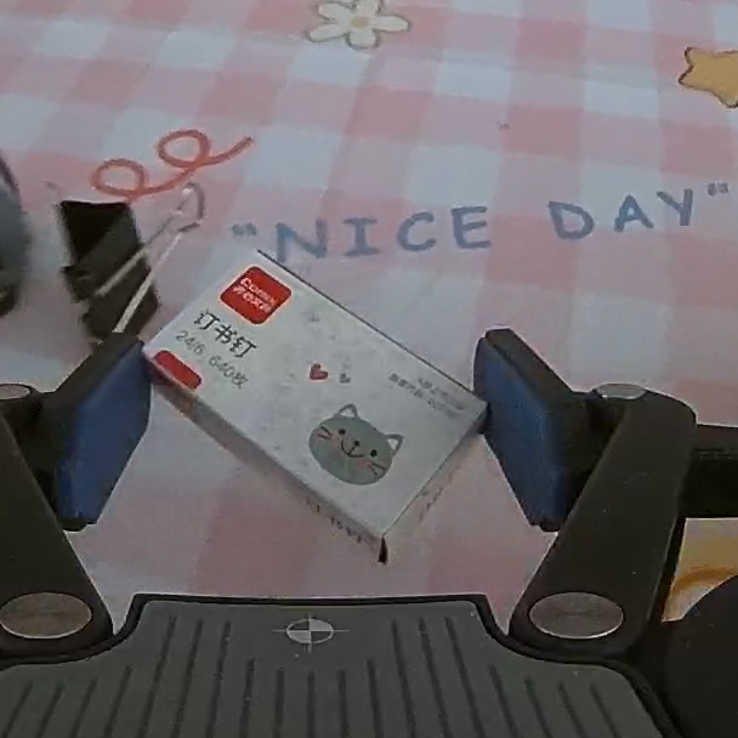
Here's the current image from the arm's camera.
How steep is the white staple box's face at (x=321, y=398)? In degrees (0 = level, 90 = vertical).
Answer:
2 degrees
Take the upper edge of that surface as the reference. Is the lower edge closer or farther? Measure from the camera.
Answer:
Closer
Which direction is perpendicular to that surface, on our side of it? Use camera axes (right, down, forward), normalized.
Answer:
x=0.01, y=-0.56, z=-0.83
